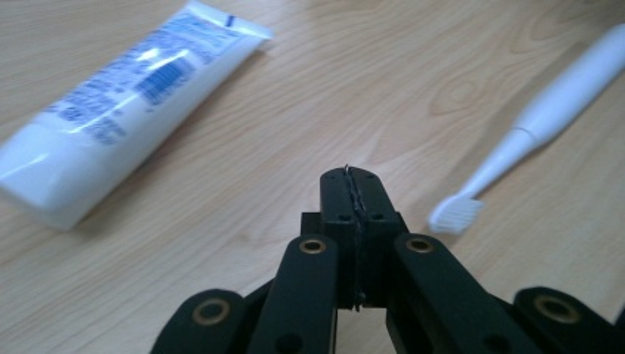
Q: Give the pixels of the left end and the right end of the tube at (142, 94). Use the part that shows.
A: (11, 202) and (252, 4)
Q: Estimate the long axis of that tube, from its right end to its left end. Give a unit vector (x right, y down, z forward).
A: x=-0.35, y=0.71, z=-0.61
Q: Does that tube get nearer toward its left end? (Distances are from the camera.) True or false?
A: True
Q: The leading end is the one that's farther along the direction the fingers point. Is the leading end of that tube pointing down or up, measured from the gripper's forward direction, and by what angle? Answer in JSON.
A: {"direction": "up", "degrees": 32}
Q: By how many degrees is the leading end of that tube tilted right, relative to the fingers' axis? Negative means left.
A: 23
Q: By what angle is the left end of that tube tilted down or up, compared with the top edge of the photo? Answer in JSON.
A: {"direction": "down", "degrees": 40}
